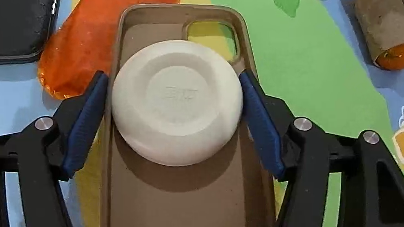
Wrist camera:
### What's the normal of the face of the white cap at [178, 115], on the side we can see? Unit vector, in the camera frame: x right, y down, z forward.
[0.11, -0.29, -0.95]

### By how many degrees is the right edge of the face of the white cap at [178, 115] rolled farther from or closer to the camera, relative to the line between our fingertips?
0 deg

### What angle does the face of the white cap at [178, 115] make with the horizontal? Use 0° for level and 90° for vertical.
2 deg

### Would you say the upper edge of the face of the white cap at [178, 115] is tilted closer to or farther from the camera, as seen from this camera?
farther from the camera

